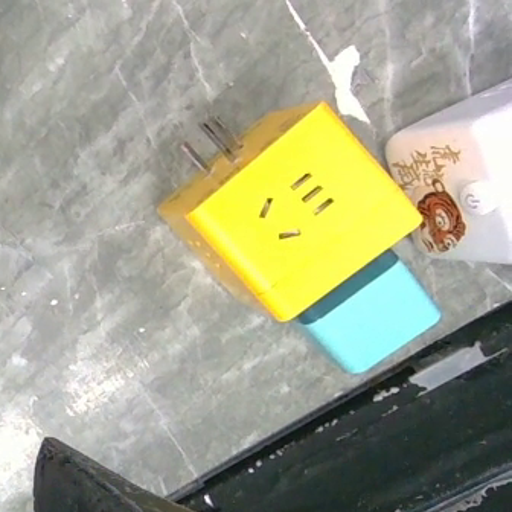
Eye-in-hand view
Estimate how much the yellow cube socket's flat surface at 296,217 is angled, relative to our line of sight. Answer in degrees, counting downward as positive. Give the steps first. Normal (right, down, forward): [0.31, 0.12, -0.94]
Result: 4
